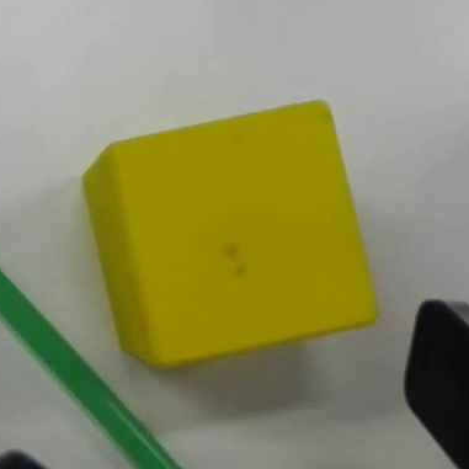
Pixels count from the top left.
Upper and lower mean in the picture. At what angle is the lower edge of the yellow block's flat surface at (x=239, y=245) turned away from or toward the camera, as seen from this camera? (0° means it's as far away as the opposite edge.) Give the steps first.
Normal (right, down, forward): x=0.20, y=-0.06, z=-0.98
Result: toward by 3 deg
